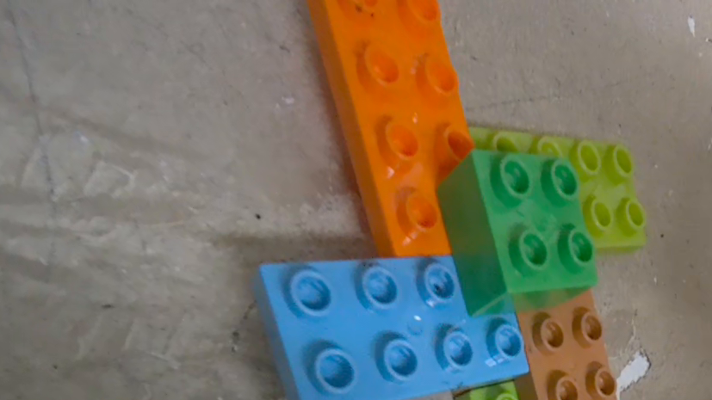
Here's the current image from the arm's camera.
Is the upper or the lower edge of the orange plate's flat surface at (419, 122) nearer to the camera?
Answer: lower
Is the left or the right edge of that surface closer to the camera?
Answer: left
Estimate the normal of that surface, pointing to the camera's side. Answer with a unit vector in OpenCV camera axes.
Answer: x=0.29, y=-0.42, z=-0.86
